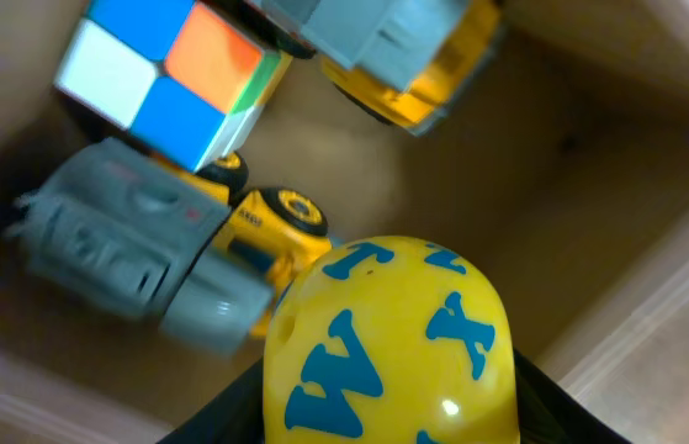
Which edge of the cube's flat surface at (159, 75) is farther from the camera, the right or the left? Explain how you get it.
Normal (right, down, forward): (-0.09, 0.37, -0.92)
Result: Left
